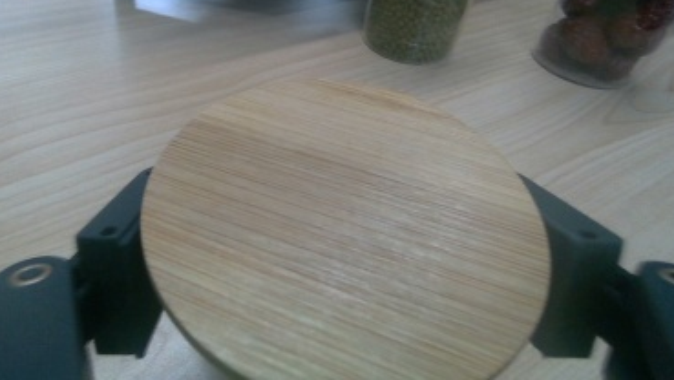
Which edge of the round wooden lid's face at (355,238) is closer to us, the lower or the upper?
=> The lower edge.
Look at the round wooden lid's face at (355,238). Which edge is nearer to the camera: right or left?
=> The left edge.
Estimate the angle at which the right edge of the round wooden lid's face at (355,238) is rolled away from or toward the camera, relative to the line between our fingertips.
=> 1° away from the camera.
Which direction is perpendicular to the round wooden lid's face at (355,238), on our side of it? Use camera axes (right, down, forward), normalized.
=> [0.11, -0.60, -0.79]
